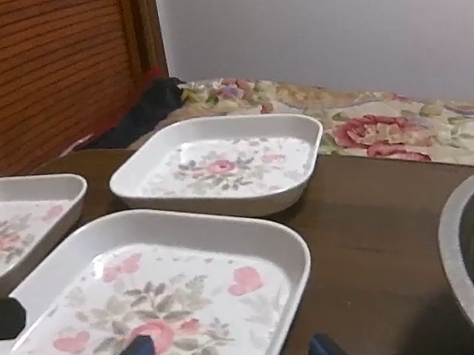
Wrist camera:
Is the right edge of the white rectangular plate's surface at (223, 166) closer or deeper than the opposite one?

closer

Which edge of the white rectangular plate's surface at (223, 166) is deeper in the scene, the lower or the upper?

upper

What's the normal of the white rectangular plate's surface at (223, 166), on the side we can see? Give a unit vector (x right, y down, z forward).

[-0.14, -0.88, -0.45]

